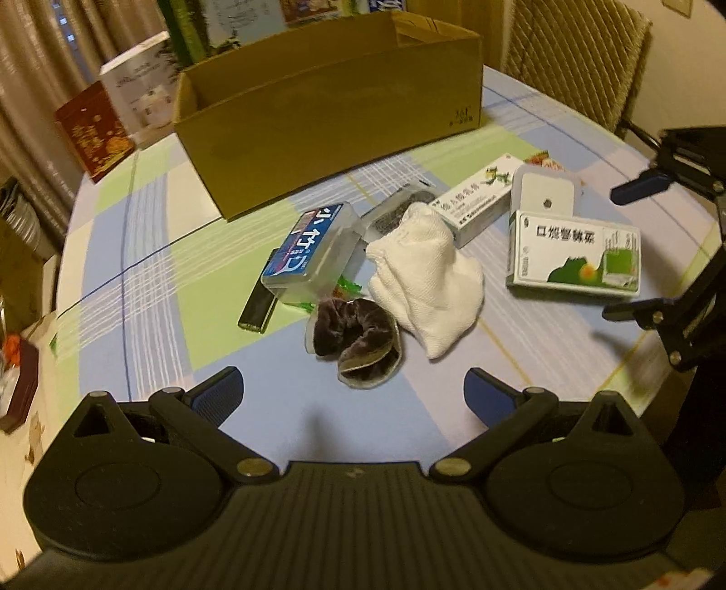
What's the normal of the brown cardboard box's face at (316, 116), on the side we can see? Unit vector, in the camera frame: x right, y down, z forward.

[0.41, 0.75, -0.51]

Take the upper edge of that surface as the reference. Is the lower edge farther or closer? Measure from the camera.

Farther

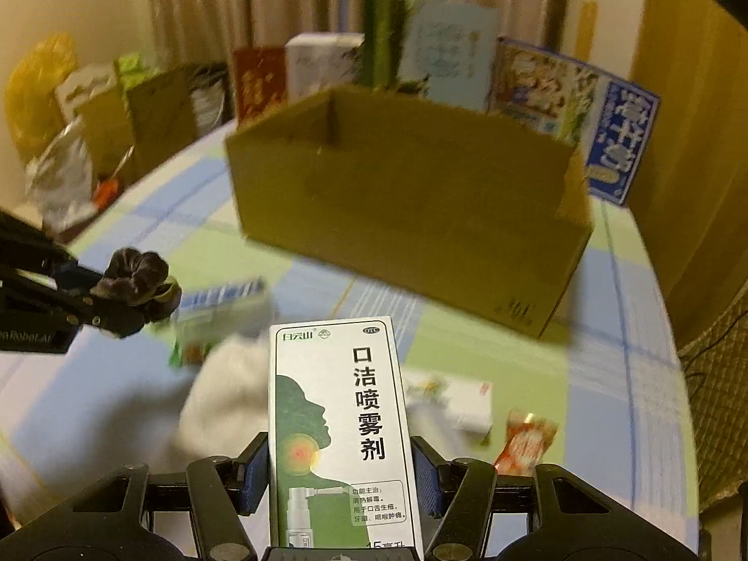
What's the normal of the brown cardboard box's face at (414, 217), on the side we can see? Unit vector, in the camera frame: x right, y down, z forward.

[-0.40, 0.61, -0.68]

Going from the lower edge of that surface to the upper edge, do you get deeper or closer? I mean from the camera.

Closer

